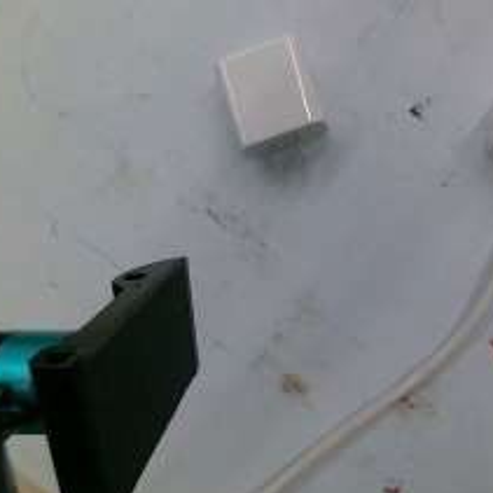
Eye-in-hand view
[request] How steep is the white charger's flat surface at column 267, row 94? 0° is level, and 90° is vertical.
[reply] 1°.
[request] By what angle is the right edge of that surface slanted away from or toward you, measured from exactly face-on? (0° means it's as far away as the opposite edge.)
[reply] Toward by 14°.
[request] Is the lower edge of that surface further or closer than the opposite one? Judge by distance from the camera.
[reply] Closer.
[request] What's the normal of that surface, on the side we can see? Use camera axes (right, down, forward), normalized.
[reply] [-0.28, -0.08, -0.96]
